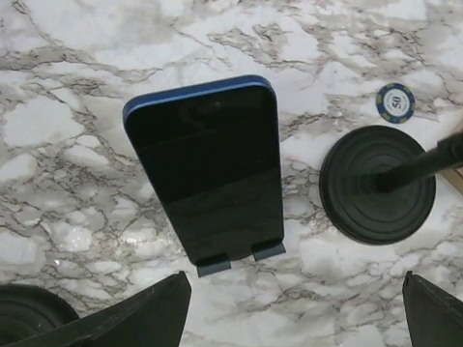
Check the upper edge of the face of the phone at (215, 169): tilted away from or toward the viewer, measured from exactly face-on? toward
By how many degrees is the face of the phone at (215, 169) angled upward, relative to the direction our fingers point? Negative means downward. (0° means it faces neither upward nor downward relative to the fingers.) -8
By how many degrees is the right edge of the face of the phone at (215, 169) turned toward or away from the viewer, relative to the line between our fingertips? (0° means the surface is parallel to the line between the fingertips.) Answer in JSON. {"direction": "away", "degrees": 20}
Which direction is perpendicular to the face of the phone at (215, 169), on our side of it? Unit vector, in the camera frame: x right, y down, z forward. x=0.21, y=0.70, z=-0.68
